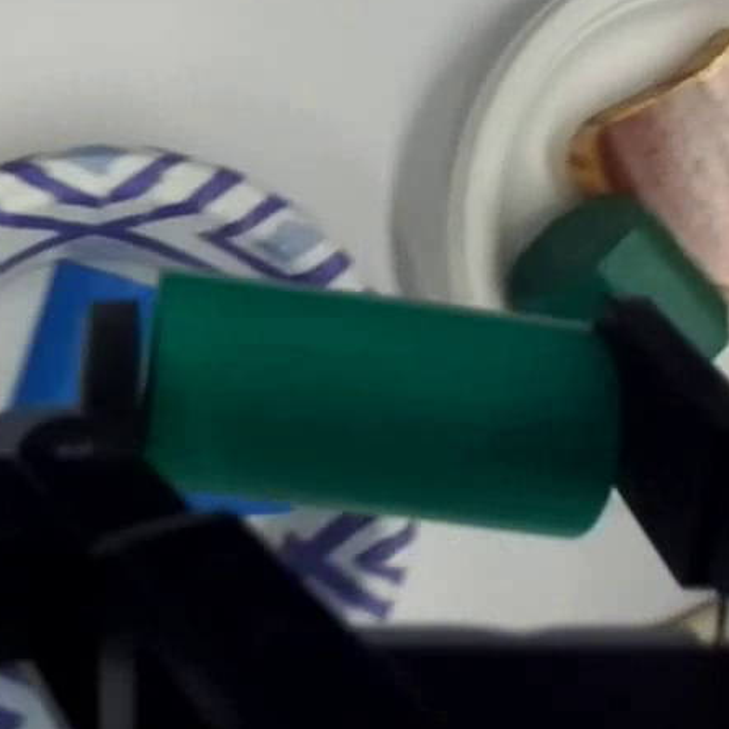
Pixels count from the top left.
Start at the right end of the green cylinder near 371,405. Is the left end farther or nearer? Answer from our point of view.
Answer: Nearer.
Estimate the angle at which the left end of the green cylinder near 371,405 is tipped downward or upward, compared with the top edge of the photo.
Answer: Up by 6°.
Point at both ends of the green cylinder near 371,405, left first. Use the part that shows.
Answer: 143,381 and 618,432
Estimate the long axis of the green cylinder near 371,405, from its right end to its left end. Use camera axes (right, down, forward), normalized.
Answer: x=-0.98, y=-0.10, z=-0.17
